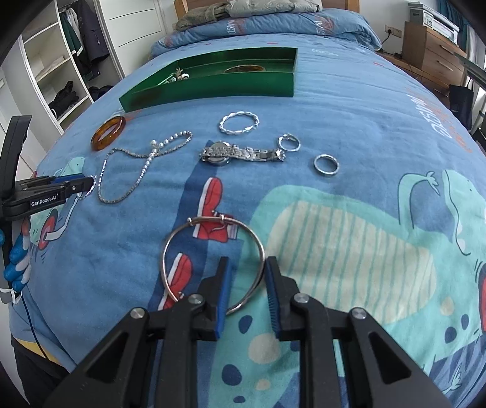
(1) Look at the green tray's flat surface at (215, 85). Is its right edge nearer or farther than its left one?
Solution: nearer
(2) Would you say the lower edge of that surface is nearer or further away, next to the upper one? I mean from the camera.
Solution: further away
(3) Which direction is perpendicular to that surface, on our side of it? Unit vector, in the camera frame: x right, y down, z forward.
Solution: x=-0.26, y=0.78, z=-0.57
